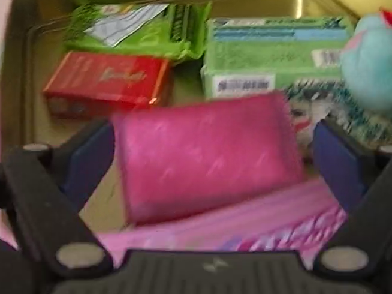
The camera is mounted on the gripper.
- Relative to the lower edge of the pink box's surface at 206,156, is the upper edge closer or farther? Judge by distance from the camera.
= Farther.
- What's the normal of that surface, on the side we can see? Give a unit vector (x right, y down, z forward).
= (0.02, -0.37, -0.93)
